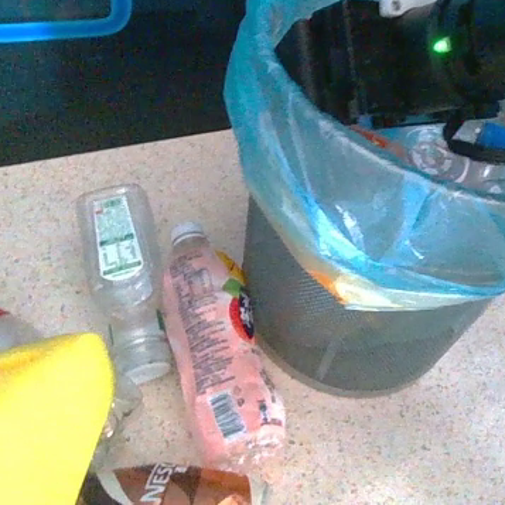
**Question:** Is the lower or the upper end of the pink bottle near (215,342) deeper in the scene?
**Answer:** upper

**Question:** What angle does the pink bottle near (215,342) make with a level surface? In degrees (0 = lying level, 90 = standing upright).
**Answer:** 1°

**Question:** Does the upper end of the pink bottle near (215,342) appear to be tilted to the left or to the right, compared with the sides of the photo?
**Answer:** left

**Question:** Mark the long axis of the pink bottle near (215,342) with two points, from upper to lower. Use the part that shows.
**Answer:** (183,223) and (250,471)

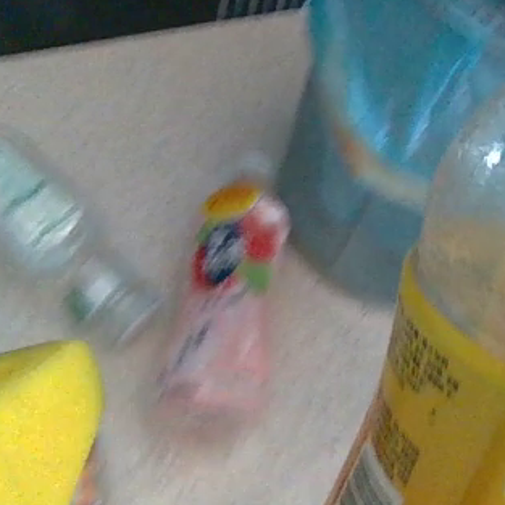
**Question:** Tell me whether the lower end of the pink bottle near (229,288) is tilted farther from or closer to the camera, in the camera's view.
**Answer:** closer

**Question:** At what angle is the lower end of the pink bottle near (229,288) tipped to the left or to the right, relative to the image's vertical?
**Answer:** 11° left

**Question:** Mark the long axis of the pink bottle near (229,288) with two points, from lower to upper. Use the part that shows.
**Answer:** (205,419) and (252,168)

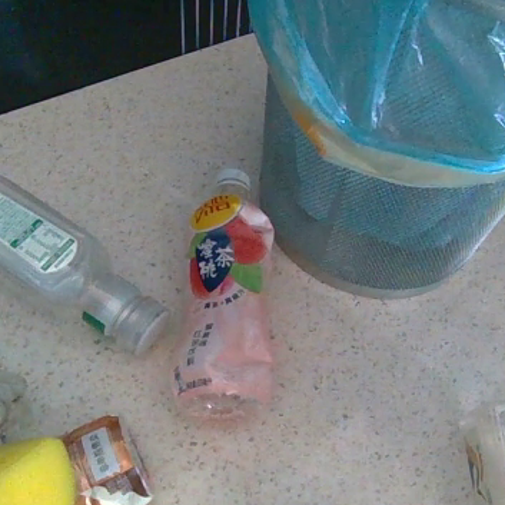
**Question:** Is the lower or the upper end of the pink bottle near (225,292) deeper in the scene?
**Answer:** upper

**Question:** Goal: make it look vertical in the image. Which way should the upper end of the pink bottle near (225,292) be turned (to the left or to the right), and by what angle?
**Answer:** turn it 2° left

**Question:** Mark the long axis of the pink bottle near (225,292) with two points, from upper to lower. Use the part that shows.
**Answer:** (231,169) and (221,418)

